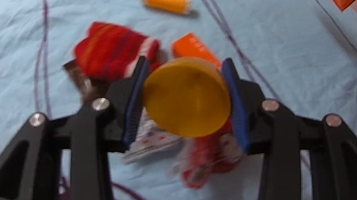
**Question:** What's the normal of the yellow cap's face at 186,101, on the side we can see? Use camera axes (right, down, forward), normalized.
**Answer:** (-0.18, 0.44, -0.88)

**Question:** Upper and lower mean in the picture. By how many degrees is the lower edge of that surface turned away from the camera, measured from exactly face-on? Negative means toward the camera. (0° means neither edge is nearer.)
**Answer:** 27

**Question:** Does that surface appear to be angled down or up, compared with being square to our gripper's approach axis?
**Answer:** Up.

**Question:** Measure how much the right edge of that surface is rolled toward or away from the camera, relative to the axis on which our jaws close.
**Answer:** Toward the camera by 9 degrees.

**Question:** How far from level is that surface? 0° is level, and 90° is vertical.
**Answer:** 46 degrees.

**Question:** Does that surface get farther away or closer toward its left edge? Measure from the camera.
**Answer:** Farther away.

